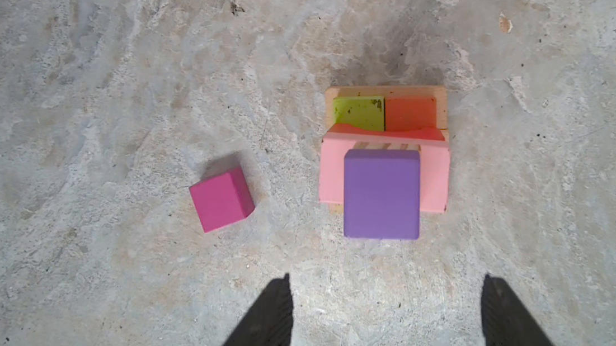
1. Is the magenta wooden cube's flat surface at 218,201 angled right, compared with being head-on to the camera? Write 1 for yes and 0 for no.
0
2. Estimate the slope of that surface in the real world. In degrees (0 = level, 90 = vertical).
1°
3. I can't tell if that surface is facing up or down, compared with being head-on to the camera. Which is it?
Down
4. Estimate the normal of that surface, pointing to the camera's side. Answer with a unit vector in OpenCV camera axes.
(-0.25, 0.25, -0.94)
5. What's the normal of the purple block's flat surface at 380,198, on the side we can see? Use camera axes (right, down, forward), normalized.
(-0.24, 0.25, -0.94)
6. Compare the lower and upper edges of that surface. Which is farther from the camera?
Lower
